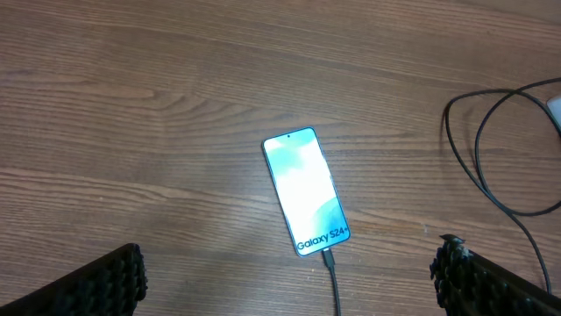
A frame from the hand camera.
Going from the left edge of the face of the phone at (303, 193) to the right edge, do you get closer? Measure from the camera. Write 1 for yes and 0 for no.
0
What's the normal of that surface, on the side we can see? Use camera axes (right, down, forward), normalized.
(0.13, -0.17, -0.98)
